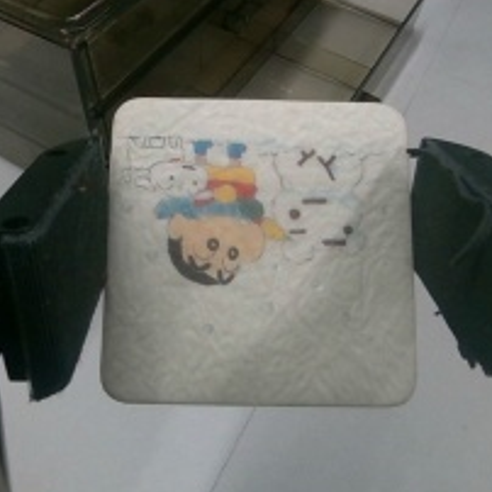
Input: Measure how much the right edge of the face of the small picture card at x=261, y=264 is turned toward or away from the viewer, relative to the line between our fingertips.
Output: 2 degrees away
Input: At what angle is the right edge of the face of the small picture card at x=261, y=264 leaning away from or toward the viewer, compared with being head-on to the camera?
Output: 6 degrees away
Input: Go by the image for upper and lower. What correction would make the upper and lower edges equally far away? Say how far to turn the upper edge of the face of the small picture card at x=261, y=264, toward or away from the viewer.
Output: Turn it 4 degrees toward the viewer
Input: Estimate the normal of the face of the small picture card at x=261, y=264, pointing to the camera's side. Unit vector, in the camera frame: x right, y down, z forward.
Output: (0.08, -0.10, -0.99)
